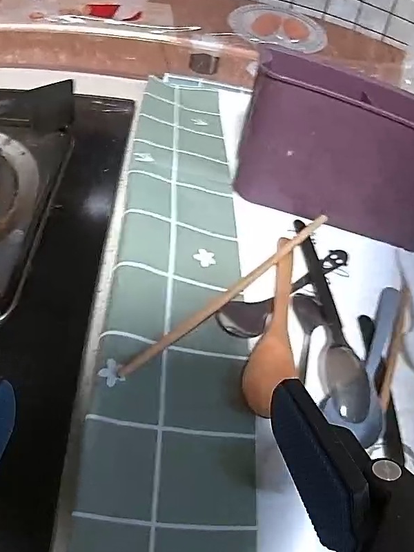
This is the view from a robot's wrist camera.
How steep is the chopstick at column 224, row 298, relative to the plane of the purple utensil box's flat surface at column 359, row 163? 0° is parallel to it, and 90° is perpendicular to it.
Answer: 57°
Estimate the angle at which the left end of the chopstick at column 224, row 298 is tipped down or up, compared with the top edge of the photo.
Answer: Down by 38°
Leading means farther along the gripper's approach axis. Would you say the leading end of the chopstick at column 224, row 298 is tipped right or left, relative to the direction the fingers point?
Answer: Right
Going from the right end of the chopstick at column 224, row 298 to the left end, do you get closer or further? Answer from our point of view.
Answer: Closer
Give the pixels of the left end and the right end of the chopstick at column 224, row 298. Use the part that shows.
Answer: column 119, row 375 and column 326, row 216
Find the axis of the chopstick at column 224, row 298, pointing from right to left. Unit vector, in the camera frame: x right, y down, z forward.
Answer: x=-0.64, y=0.44, z=-0.63
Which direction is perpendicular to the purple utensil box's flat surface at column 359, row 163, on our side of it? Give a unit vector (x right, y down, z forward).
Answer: x=-0.15, y=0.73, z=-0.67
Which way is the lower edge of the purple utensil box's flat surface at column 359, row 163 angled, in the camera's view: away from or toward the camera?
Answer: Away
